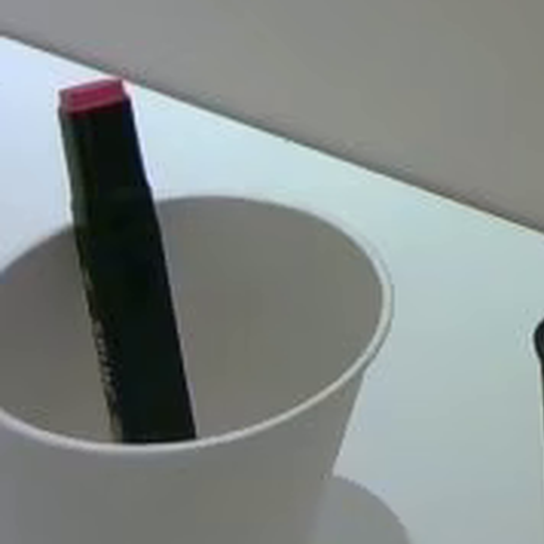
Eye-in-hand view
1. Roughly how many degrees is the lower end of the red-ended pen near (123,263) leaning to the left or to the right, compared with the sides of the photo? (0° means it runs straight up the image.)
Right by 9 degrees.
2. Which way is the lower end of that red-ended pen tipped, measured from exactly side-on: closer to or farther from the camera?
Farther.
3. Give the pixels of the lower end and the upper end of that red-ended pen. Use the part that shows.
(154,452) and (93,82)
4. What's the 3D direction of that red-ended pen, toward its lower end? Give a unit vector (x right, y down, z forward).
(0.21, 0.93, 0.29)
